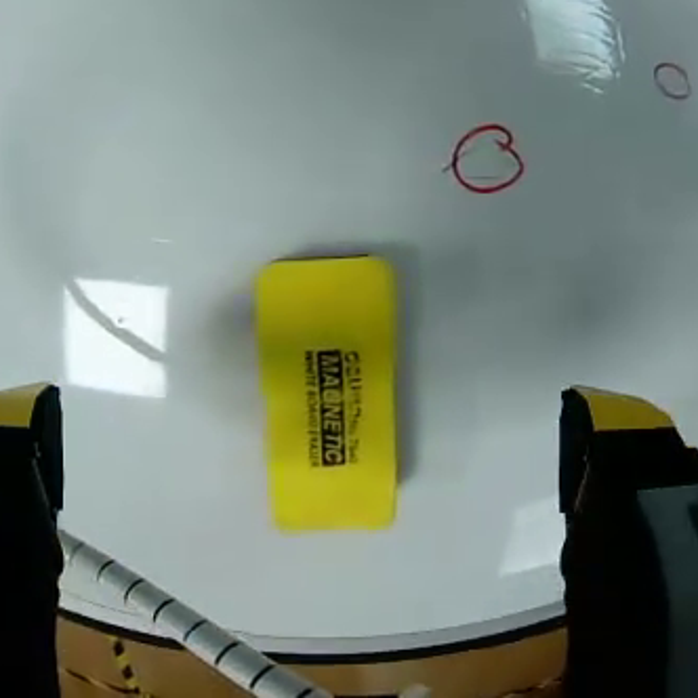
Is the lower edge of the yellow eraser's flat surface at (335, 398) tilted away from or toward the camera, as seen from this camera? Away
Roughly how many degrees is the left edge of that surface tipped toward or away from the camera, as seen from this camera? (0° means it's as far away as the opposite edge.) Toward by 2 deg
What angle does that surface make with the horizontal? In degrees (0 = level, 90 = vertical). 2 deg
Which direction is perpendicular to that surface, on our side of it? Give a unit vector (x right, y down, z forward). (0.07, 0.19, -0.98)
